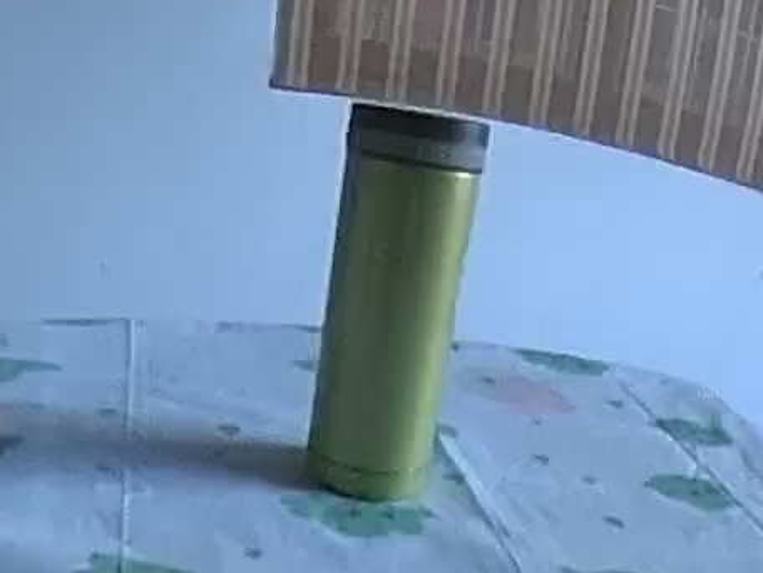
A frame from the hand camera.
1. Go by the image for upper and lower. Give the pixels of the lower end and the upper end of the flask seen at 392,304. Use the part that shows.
362,499 and 418,110
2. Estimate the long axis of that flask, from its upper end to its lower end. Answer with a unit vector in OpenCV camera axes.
[-0.14, 0.97, 0.22]
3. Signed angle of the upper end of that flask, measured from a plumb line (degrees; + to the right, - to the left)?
-1
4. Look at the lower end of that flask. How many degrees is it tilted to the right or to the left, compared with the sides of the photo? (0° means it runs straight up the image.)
left by 8°
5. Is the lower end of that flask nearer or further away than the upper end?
further away
